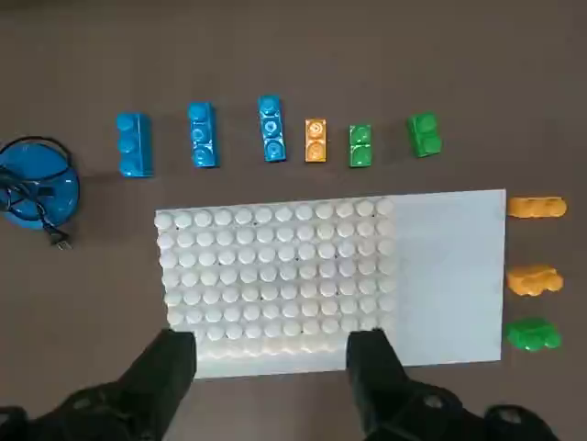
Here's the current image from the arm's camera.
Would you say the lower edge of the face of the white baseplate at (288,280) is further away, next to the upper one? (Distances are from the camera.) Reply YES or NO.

YES

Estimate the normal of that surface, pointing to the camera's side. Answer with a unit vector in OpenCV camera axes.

[-0.01, 0.15, -0.99]

